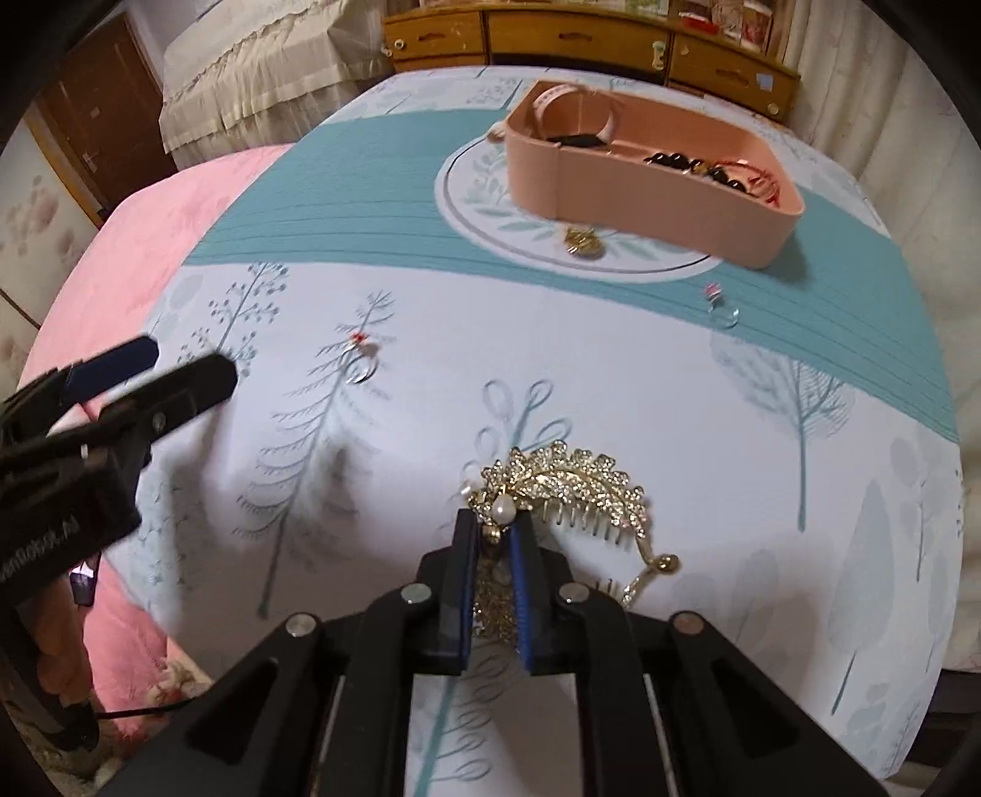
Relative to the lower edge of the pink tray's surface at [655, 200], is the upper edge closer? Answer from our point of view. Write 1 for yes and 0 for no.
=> 1
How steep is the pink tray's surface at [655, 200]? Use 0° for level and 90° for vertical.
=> 90°.
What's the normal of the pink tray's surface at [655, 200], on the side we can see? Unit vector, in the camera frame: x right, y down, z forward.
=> (-0.26, 0.88, -0.39)
